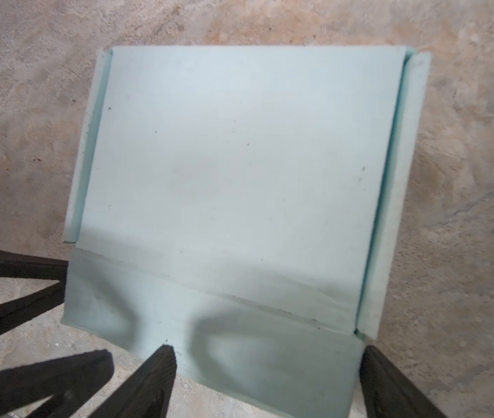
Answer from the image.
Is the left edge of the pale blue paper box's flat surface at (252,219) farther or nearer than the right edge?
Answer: farther
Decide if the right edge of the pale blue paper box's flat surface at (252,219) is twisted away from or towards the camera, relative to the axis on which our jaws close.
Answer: towards the camera
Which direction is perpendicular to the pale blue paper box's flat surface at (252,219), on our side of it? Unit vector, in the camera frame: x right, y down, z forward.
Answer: (-0.34, -0.13, -0.93)
